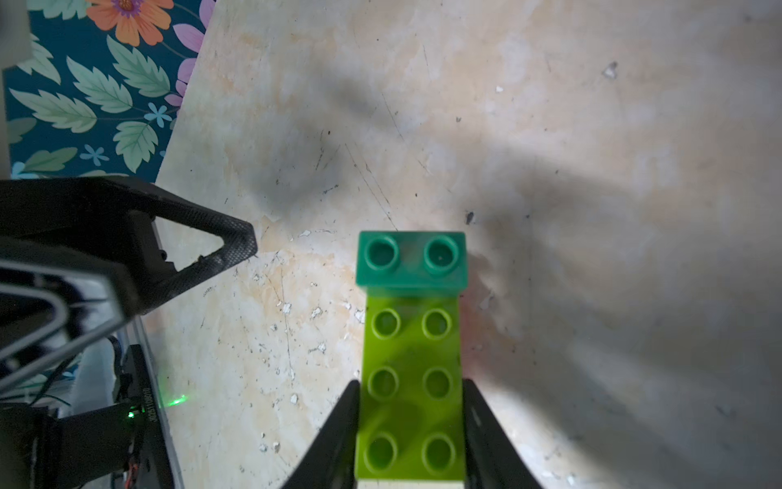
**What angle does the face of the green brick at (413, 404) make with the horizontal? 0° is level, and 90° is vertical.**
30 degrees

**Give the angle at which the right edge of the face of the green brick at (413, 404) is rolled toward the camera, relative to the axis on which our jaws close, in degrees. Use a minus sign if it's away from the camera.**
5

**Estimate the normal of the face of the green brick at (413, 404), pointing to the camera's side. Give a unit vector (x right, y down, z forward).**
[-0.13, -0.35, -0.93]

